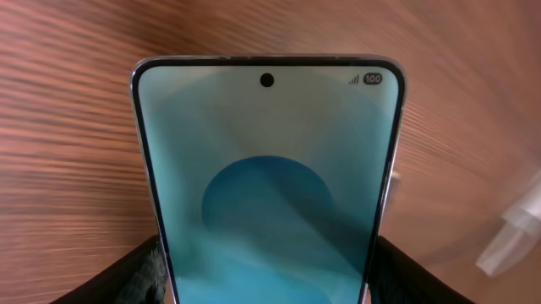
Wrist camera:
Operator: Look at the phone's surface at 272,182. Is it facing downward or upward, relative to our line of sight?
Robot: Down
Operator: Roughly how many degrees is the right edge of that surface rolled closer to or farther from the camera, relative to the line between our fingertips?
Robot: 0°
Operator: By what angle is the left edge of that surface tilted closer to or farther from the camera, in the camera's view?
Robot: 0°
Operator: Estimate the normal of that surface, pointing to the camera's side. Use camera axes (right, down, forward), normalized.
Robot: (-0.01, 0.38, -0.92)
